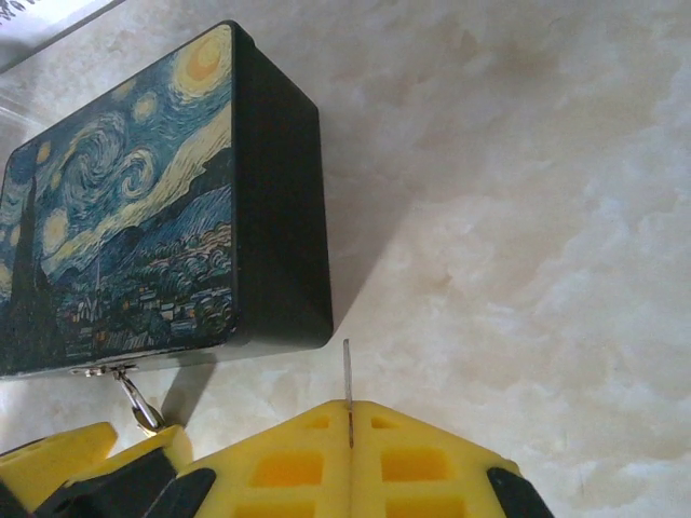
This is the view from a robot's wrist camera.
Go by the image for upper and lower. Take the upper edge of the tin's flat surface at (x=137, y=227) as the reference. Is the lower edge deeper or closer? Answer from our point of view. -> Closer.
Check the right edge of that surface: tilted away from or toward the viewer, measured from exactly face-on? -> Toward the viewer.
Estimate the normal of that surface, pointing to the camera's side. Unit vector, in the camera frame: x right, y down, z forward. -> x=-0.48, y=-0.21, z=-0.85
